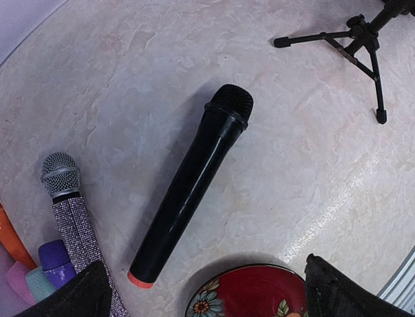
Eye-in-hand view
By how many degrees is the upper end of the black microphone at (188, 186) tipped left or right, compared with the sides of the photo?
Right by 27°.

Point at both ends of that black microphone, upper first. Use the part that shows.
(240, 87) and (137, 285)

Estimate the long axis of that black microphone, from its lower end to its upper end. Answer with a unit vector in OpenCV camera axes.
[0.46, -0.89, 0.01]

